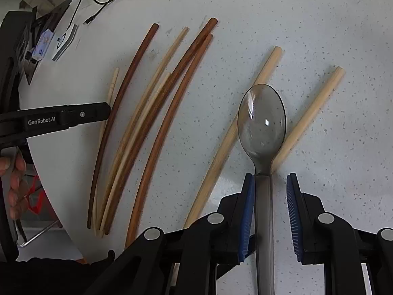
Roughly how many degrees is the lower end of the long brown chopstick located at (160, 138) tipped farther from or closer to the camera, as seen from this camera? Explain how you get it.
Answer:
Ends: lower (129, 248); upper (211, 34)
Axis, upper to lower (right, down, forward): [-0.38, 0.92, 0.07]
Result: Farther from the camera by 8 deg.
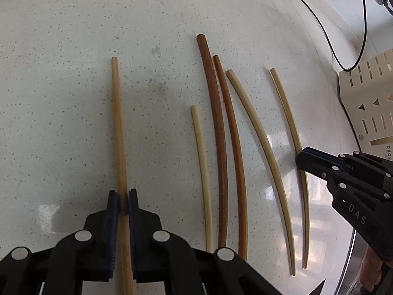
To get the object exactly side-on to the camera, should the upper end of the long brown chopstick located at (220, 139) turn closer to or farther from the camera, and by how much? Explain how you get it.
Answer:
Ends: upper (200, 34); lower (221, 247)
Axis, lower to upper (right, down, forward): [-0.08, -0.99, 0.07]
Result: Turn it closer to the camera by 7 deg.
